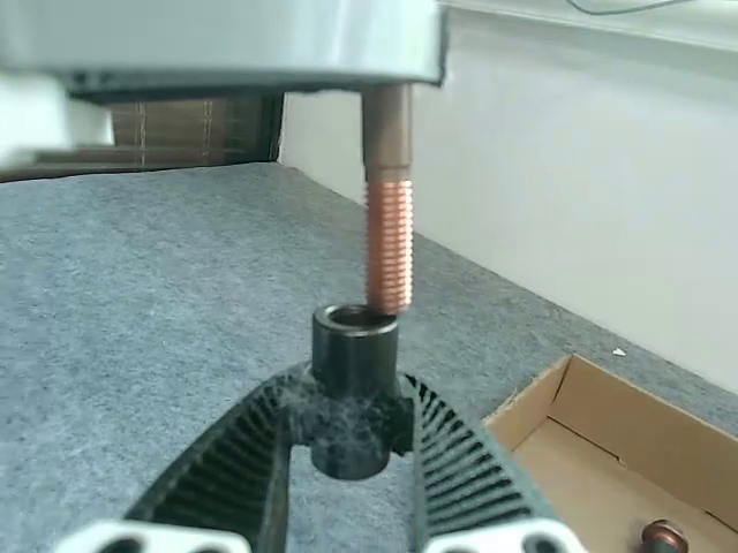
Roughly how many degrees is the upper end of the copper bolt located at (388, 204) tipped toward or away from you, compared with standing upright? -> away by 17 degrees
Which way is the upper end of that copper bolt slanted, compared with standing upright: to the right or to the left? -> left
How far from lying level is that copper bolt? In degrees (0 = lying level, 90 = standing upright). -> 69 degrees
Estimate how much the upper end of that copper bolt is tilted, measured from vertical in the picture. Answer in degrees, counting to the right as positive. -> -2
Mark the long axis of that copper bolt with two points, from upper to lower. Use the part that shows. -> (385, 85) and (391, 315)
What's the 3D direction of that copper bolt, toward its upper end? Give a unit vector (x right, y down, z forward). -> x=-0.03, y=-0.99, z=-0.15
